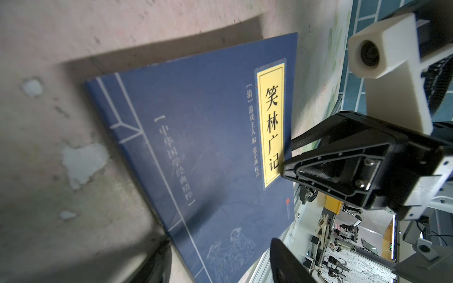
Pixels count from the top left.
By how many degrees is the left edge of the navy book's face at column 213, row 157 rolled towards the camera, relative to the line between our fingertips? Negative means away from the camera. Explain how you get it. Normal (right, down, forward): x=0.65, y=0.21, z=-0.73
Line between the fingertips: x=1.00, y=0.00, z=0.05
Result: 38
